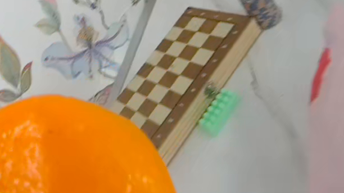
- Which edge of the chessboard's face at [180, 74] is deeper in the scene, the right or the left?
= The left edge.
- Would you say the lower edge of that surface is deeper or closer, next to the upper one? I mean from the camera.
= Closer.
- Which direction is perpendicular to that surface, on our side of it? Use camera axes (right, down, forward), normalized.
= (-0.44, -0.59, -0.68)
